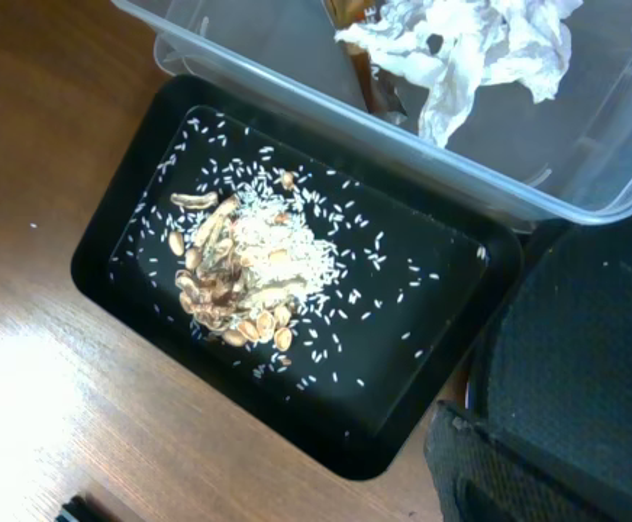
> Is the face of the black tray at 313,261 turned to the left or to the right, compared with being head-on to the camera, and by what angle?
6° left.
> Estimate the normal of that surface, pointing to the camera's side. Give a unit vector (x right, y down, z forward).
(-0.10, -0.03, -0.99)
